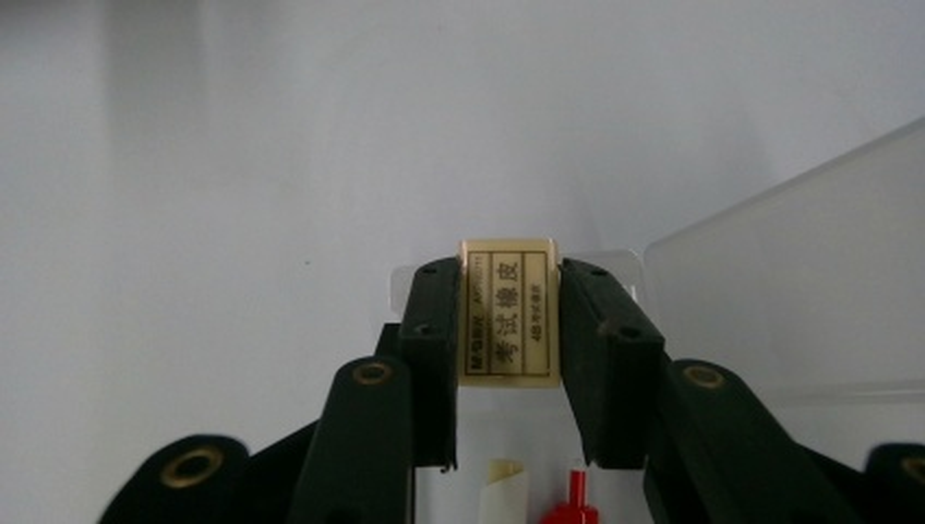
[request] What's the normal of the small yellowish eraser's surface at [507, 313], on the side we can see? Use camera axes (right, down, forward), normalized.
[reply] x=-0.07, y=-0.14, z=-0.99
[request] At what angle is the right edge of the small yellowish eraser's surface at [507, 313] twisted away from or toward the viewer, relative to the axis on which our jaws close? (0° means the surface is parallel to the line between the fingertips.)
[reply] 4° toward the viewer
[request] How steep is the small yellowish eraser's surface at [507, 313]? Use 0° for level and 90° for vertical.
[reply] 9°
